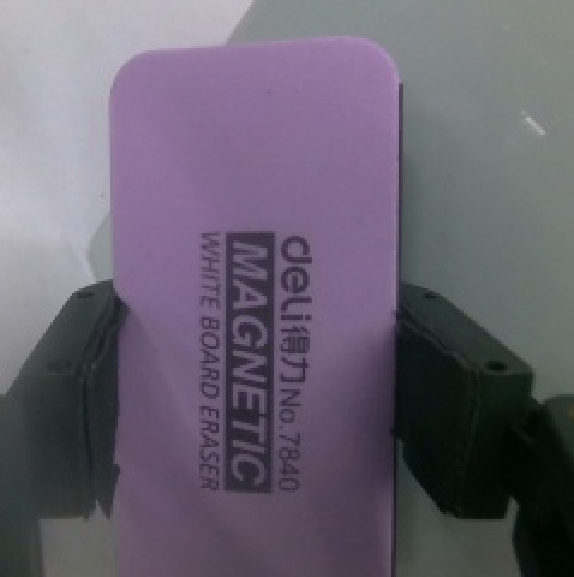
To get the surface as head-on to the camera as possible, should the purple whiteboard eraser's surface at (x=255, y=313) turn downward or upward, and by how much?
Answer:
Turn it up by 6°
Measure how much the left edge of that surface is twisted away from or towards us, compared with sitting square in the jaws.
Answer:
Away by 9°
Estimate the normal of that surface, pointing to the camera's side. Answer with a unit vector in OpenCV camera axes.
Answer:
[0.00, 0.05, -1.00]
